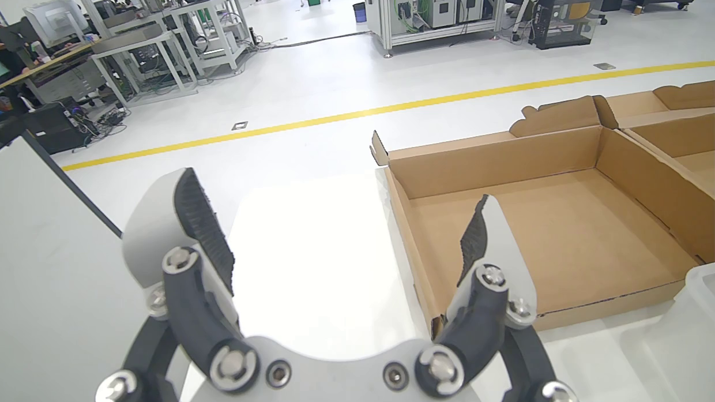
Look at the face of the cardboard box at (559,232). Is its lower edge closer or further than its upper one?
closer
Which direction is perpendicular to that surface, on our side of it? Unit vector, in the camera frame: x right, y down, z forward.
x=-0.13, y=-0.71, z=-0.69
